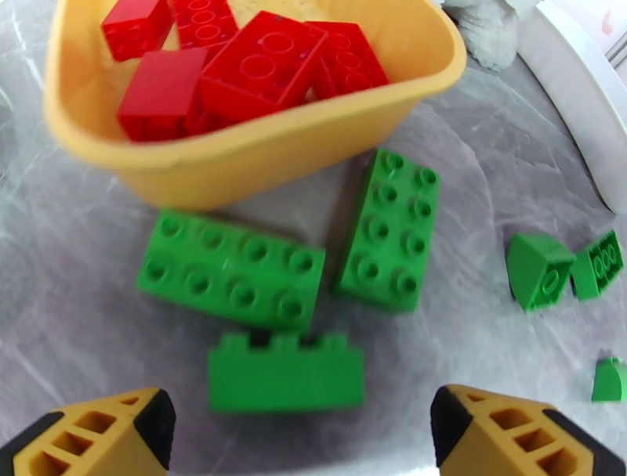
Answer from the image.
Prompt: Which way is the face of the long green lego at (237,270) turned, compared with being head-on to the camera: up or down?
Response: up

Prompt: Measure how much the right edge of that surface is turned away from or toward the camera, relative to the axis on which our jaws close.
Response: 9 degrees away from the camera

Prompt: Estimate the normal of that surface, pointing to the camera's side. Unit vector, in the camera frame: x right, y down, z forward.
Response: x=0.20, y=-0.33, z=-0.92

